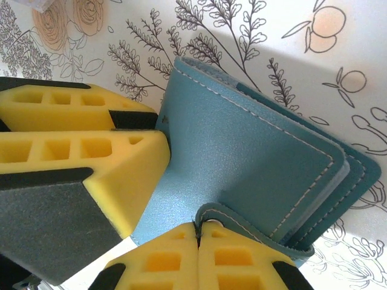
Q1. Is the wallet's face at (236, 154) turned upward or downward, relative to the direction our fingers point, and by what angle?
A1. Upward by 7°.

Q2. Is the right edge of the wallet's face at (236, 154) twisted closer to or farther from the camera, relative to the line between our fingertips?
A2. Closer to the camera.

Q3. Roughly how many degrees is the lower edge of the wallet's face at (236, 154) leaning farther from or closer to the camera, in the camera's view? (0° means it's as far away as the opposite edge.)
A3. Farther from the camera by 19°.

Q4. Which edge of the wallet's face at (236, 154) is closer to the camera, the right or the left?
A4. The right edge.

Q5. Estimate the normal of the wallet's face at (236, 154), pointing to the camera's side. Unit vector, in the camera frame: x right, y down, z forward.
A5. x=-0.54, y=0.26, z=-0.80

